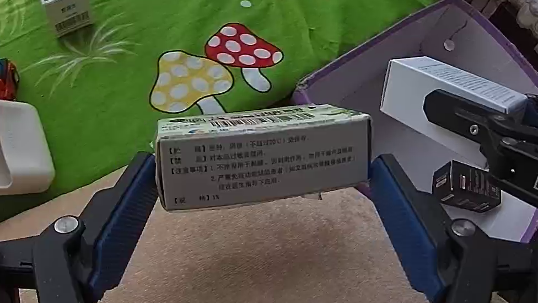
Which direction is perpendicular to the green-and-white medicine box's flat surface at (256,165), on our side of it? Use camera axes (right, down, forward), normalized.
x=0.24, y=0.19, z=-0.95
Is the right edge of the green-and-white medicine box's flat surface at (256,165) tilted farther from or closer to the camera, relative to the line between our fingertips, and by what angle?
12° farther
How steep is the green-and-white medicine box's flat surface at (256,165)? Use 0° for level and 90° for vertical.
36°
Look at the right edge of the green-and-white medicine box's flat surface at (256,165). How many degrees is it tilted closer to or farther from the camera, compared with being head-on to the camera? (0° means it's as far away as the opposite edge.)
12° farther
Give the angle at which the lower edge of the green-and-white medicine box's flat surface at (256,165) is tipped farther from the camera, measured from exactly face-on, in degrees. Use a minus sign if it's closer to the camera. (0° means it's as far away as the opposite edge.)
14
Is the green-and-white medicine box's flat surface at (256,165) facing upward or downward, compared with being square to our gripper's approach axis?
Up
